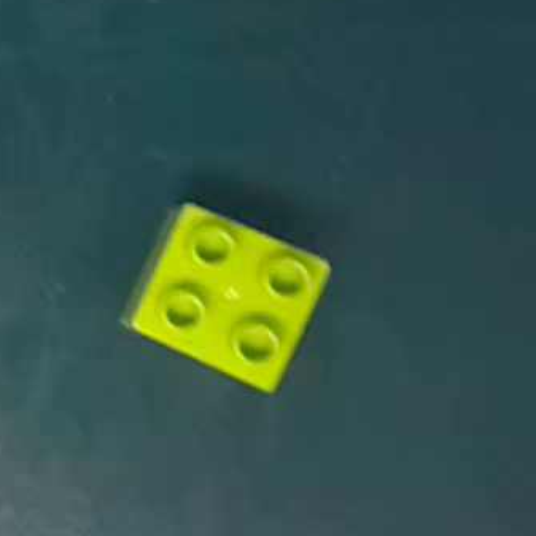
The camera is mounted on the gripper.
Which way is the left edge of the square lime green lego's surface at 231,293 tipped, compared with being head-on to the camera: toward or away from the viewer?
toward
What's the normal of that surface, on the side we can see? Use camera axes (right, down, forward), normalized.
[0.25, -0.04, -0.97]
